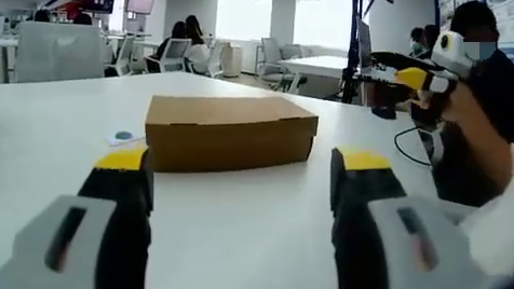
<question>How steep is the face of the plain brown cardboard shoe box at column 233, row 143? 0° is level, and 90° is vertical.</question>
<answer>87 degrees</answer>
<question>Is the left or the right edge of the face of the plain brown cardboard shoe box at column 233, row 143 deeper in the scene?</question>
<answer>right</answer>
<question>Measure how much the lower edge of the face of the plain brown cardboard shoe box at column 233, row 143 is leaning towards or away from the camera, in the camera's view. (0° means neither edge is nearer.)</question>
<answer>32 degrees away</answer>
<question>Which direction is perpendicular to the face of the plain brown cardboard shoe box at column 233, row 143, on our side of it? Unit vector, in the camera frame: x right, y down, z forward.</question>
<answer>(0.34, 0.51, -0.79)</answer>
